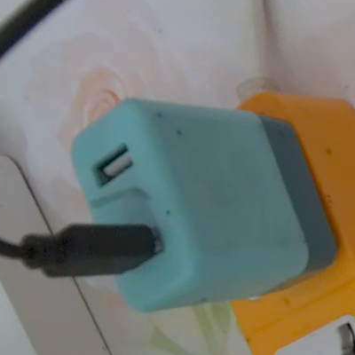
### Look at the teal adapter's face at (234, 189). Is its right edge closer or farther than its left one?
Farther

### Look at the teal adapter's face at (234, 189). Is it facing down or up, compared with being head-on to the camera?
Up

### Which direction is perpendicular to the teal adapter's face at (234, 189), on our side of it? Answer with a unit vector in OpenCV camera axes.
x=0.56, y=-0.39, z=-0.73

